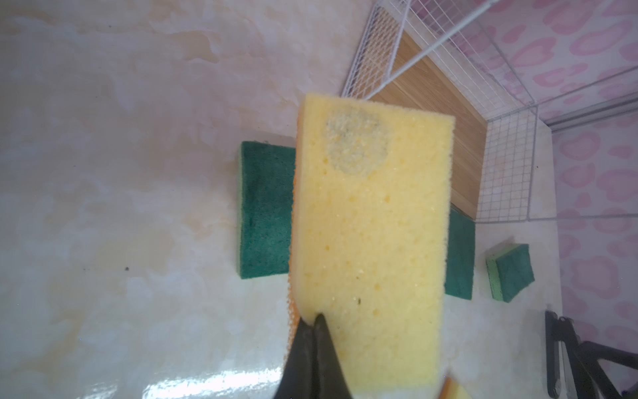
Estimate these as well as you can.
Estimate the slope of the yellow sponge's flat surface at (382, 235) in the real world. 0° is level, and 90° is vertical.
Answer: 17°
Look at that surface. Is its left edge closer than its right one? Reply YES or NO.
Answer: YES
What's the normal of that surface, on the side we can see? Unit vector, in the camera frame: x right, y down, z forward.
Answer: (0.24, 0.02, -0.97)
